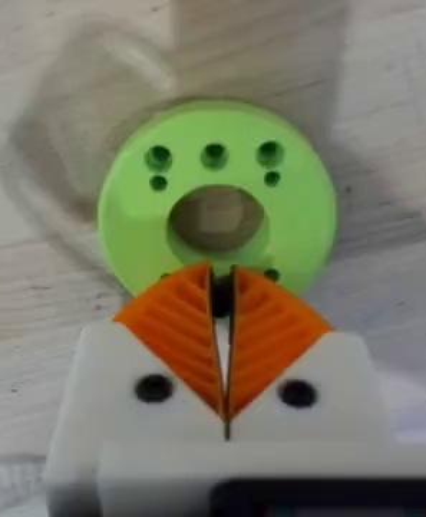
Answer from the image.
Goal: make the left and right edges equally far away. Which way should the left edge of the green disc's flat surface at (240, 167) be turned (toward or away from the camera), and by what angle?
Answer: Turn it 4° away from the camera
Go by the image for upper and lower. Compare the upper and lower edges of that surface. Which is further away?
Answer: Lower
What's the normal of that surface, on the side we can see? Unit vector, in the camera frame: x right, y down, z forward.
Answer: [0.01, 0.49, -0.87]
